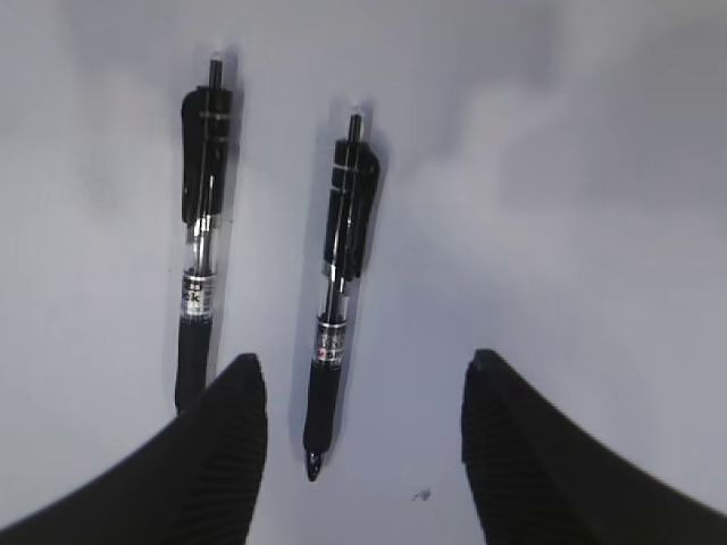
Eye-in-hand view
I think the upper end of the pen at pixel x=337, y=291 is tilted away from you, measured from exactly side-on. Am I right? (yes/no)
No.
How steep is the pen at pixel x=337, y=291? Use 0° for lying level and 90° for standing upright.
0°.
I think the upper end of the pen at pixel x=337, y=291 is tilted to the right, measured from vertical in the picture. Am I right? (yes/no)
Yes.
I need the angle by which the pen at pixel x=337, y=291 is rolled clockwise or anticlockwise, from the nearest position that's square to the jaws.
8° clockwise.
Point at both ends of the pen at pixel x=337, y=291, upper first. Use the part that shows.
x=363, y=113 and x=309, y=480
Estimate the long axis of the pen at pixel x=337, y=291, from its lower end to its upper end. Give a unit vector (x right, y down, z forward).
(0.15, -0.92, -0.35)
